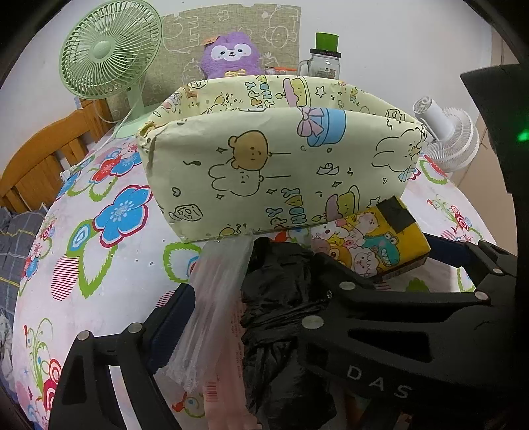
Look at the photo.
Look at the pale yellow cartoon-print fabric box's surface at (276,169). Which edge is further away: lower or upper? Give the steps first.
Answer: Normal (right, down, forward): (0.19, 0.74, -0.64)
Result: Lower
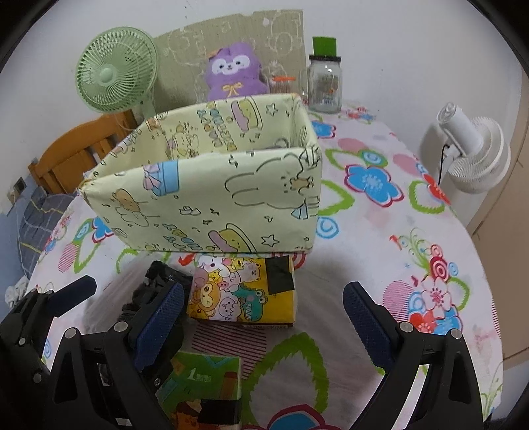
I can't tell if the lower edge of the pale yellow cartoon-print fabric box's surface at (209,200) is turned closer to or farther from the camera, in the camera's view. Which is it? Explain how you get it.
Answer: Normal (right, down, forward): (-0.03, 0.74, -0.67)
Result: Farther
